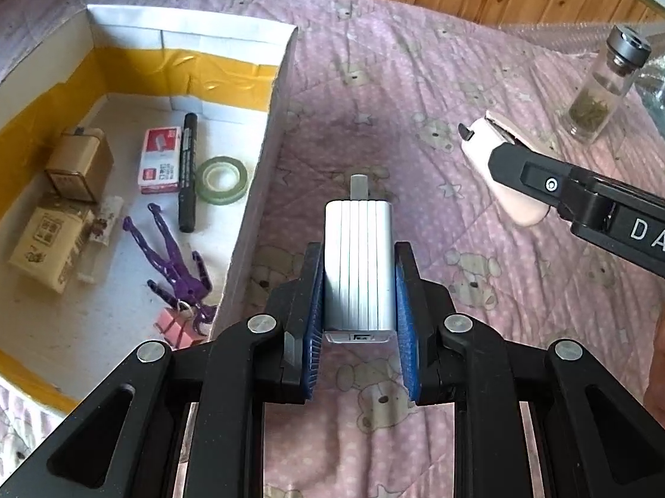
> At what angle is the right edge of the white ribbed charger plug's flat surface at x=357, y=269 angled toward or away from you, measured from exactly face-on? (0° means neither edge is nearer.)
away by 3 degrees
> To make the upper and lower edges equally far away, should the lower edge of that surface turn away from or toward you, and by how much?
turn it away from me by 16 degrees
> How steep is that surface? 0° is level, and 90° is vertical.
13 degrees
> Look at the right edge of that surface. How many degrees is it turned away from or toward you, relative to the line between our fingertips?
away by 2 degrees
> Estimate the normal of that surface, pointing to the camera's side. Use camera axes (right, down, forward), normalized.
x=-0.01, y=-0.33, z=-0.94
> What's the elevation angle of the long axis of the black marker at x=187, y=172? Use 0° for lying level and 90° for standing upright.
1 degree
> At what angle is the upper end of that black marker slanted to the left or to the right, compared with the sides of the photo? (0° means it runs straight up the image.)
right by 2 degrees
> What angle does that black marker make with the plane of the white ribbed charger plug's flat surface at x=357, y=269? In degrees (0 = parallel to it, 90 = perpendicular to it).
6 degrees
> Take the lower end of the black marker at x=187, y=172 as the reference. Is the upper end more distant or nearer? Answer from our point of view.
more distant
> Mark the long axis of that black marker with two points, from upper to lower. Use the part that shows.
x=190, y=112 and x=186, y=233
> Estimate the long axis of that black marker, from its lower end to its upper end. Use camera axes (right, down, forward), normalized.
x=-0.22, y=-0.88, z=0.42
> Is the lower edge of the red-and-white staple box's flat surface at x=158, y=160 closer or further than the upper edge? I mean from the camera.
closer
